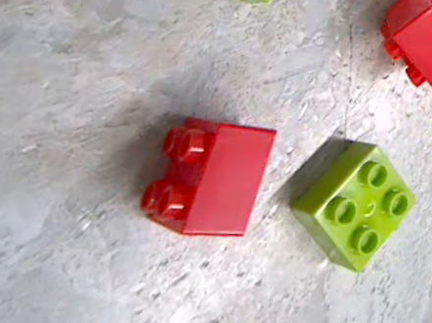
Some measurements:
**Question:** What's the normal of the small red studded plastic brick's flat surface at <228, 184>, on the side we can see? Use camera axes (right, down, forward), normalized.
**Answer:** [0.35, 0.13, -0.93]

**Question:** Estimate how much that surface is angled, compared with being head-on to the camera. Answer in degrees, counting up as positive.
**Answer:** -9

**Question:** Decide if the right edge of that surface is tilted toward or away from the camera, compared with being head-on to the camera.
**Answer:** Away

